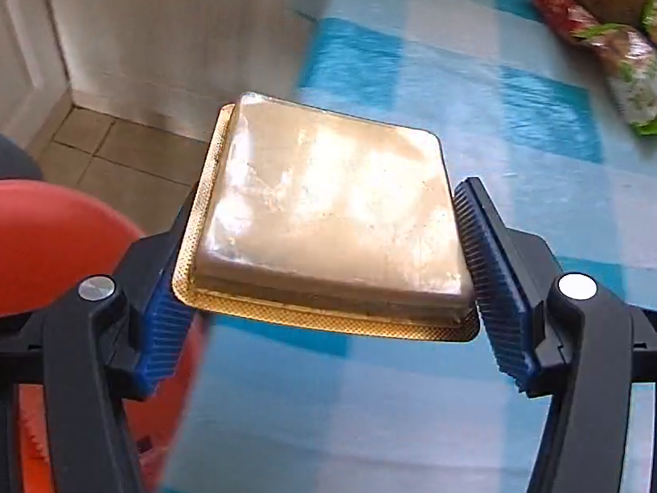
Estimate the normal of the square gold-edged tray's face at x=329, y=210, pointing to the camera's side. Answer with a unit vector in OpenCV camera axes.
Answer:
(0.20, -0.60, -0.77)
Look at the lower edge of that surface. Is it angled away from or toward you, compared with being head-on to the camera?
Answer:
toward
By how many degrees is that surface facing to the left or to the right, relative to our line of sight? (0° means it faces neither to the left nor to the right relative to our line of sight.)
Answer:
15 deg right
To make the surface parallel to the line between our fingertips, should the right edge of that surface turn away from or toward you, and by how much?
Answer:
turn it 11 deg toward me
